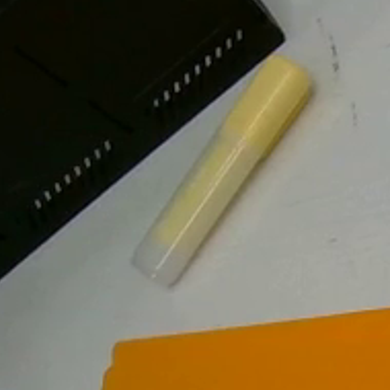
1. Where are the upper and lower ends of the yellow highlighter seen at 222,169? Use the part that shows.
298,64 and 147,274
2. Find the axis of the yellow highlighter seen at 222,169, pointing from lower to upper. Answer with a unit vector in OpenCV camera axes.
[0.58, -0.81, -0.06]
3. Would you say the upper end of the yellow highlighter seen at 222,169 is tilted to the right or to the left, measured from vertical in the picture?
right
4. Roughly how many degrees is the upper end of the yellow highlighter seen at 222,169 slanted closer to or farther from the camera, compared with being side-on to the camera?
closer by 1 degree
